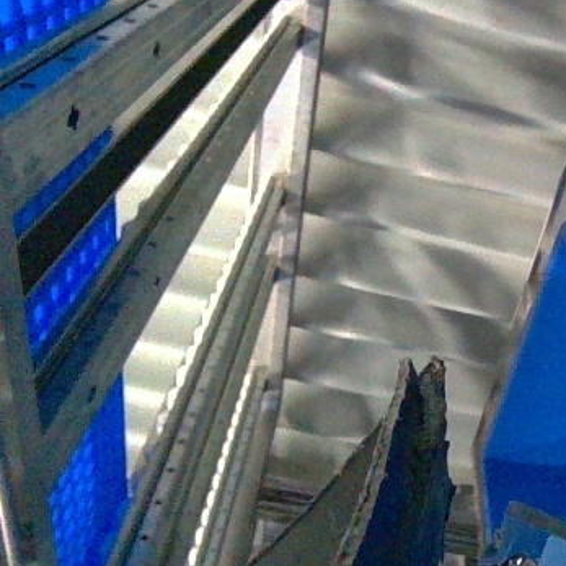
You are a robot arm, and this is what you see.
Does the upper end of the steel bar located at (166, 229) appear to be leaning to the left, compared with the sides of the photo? no
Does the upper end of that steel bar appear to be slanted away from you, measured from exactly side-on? yes
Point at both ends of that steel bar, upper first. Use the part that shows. (295, 21) and (14, 477)
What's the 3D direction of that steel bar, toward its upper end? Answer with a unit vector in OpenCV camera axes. (0.16, -0.59, 0.79)
